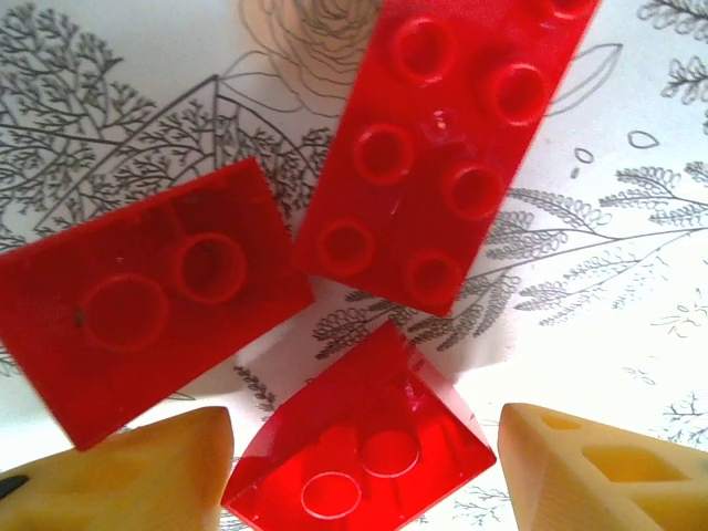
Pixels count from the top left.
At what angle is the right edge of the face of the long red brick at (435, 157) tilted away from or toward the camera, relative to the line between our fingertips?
4 degrees away from the camera.
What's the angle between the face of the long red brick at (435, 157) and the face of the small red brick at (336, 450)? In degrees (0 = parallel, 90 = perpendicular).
5 degrees.
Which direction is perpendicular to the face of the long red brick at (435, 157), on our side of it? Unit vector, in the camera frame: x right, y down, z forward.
x=0.06, y=0.32, z=-0.95
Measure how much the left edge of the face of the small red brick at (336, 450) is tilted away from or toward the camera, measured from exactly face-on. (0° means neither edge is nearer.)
4 degrees toward the camera.
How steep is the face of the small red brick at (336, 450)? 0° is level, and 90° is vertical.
4 degrees.
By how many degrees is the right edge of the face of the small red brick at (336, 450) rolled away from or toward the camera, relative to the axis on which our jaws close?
6 degrees away from the camera.
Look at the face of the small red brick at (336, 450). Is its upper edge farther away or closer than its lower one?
Closer.
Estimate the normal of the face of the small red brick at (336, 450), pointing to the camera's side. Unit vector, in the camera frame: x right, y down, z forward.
x=0.08, y=0.24, z=-0.97
